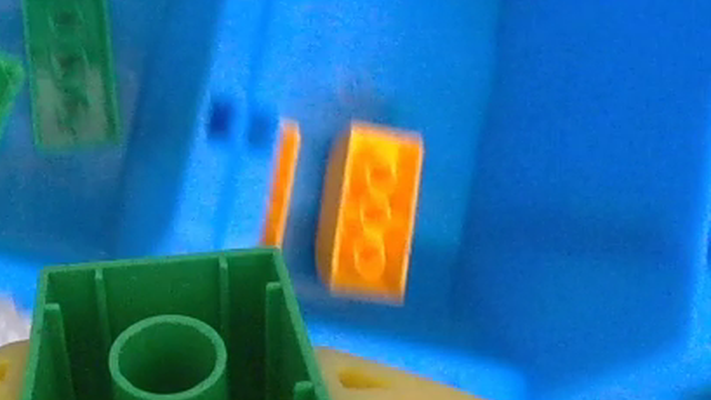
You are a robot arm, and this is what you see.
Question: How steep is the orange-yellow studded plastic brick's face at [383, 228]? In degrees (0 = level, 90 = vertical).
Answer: 1°

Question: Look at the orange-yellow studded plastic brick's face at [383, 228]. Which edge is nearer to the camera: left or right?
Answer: left

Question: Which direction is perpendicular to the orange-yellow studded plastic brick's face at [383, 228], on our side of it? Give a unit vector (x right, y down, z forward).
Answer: x=0.45, y=0.02, z=-0.89

